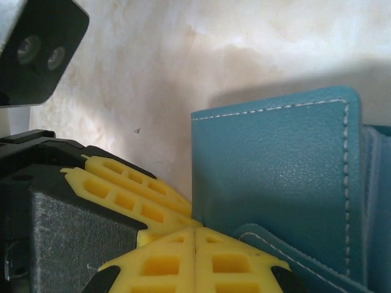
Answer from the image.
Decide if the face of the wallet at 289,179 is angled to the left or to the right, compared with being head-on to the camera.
Left
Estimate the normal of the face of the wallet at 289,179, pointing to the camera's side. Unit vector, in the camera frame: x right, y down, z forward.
x=-0.79, y=0.04, z=-0.62
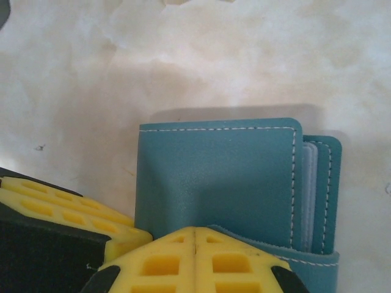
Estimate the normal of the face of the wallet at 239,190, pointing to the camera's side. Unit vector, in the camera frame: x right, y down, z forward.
x=-0.35, y=-0.05, z=-0.94
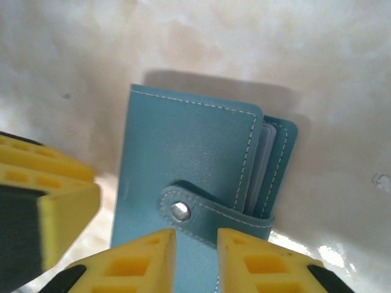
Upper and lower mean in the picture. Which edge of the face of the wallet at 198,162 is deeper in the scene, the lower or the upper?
Lower
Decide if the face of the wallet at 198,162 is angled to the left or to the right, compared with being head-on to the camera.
Left
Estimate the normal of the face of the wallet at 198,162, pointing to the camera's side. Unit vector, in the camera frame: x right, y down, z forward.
x=-0.45, y=0.13, z=-0.88
